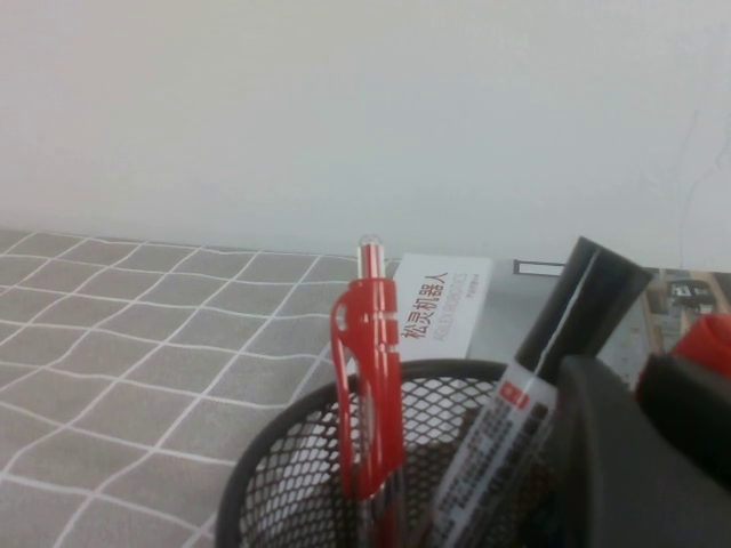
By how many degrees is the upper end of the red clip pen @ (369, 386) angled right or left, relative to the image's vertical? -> Left by 2°
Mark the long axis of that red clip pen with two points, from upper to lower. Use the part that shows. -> (363, 236) and (375, 547)
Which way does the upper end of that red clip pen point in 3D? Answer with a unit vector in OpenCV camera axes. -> [-0.04, -0.99, 0.14]
